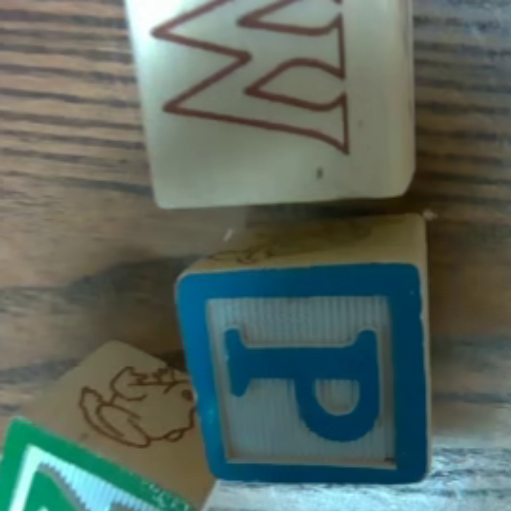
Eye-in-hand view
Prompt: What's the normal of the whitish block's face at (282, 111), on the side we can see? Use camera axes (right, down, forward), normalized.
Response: [-0.25, 0.23, -0.94]

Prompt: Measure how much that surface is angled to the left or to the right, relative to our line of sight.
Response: 12° left.

